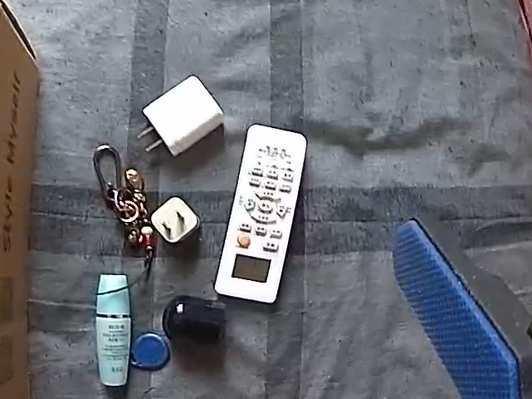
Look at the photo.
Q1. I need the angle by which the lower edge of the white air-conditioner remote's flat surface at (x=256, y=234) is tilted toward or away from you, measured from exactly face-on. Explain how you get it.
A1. Normal (right, down, forward): (0.13, -0.06, -0.99)
Result: 0°.

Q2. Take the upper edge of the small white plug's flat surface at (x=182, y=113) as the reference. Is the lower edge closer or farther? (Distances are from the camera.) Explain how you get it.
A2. Normal (right, down, forward): (0.08, -0.14, -0.99)
Result: Closer.

